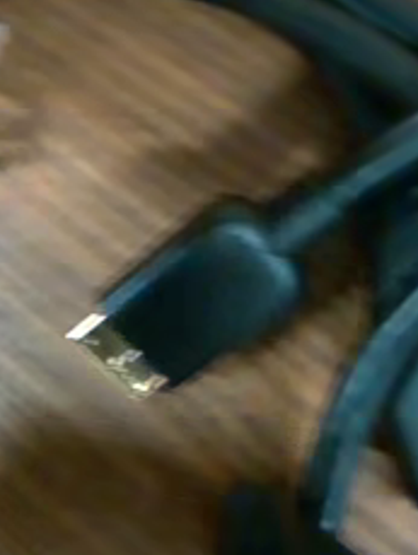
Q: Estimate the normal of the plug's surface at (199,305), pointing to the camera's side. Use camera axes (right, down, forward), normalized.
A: x=-0.10, y=0.28, z=-0.95
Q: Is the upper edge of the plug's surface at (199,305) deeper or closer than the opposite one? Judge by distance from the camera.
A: closer
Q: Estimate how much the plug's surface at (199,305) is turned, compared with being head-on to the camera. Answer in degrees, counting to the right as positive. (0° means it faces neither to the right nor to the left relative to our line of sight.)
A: -7
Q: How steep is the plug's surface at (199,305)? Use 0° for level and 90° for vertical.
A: 18°
